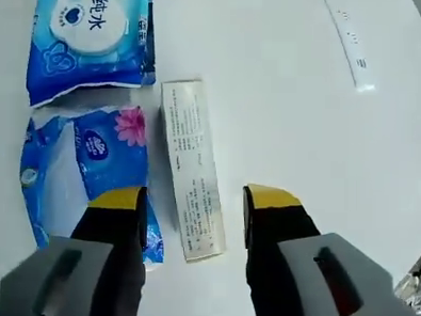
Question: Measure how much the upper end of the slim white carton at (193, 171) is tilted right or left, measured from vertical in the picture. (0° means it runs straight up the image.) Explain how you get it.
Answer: Ends: upper (180, 80); lower (207, 260)
Result: 8° left.

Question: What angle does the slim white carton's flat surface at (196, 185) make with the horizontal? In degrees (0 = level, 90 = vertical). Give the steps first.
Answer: Normal (right, down, forward): [0.32, 0.02, -0.95]
Up: [0.26, 0.00, -0.97]
Result: 4°.

